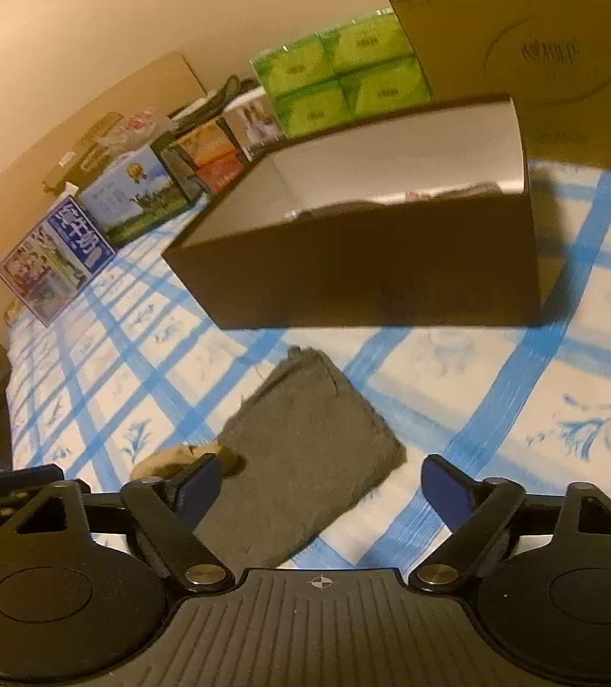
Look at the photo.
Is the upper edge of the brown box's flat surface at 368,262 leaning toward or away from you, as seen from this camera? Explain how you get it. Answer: Normal (right, down, forward): [-0.37, 0.76, -0.53]
Result: toward
